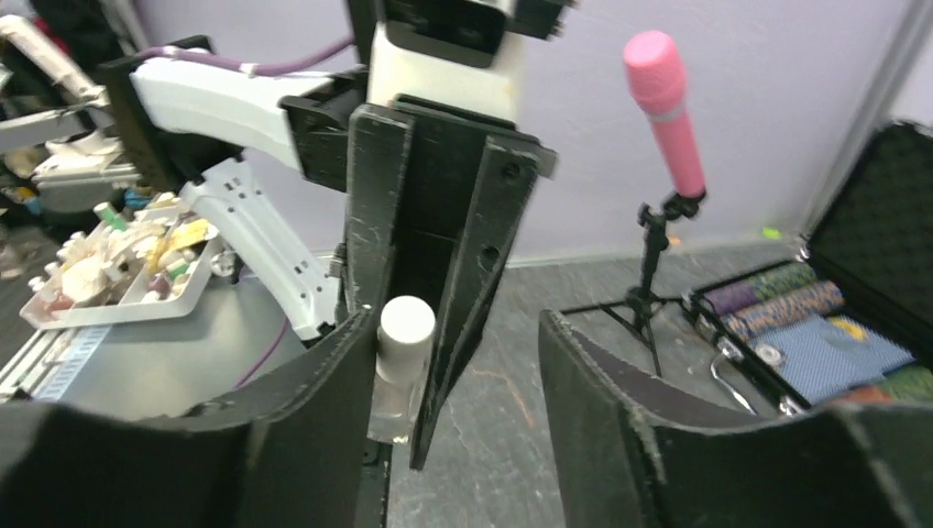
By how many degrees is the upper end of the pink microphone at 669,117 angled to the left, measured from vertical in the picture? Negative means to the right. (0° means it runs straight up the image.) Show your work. Ends: upper 643,31; lower 694,199
Result: 17
